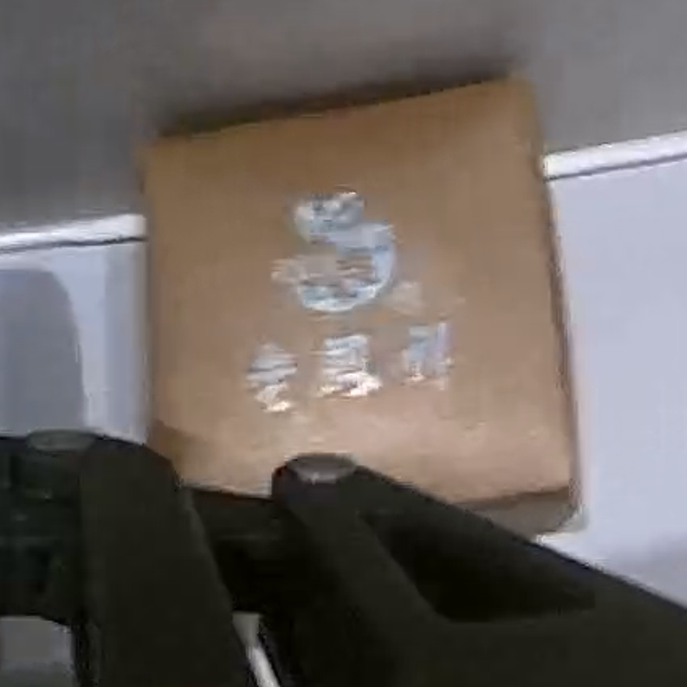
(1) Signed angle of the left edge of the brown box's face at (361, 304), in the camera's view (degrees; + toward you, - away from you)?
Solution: -6
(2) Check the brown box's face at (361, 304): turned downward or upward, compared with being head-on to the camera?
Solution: up
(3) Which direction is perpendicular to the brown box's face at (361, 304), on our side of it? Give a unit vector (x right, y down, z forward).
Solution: (-0.11, -0.20, -0.97)
